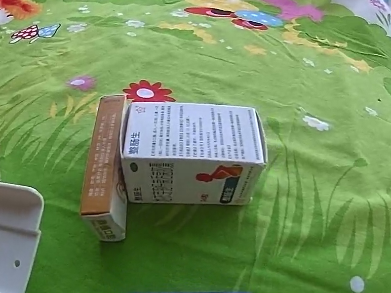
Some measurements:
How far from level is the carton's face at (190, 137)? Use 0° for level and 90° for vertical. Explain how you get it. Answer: Normal (right, down, forward): x=0.09, y=-0.64, z=-0.76
Up: x=0.08, y=-0.66, z=-0.75
Result: 1 deg
